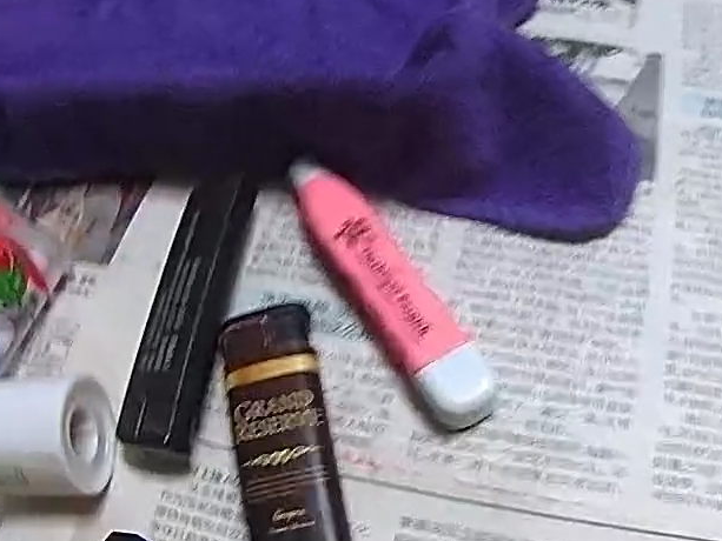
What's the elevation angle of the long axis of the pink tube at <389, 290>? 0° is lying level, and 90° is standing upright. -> 1°
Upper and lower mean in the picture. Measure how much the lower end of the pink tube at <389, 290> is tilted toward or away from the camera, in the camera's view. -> 32° toward
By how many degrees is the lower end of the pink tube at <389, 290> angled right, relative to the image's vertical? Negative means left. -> 35
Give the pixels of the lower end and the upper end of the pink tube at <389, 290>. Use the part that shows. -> <480, 419> and <298, 161>
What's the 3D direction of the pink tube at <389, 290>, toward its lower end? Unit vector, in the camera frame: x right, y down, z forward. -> x=0.48, y=0.69, z=-0.54
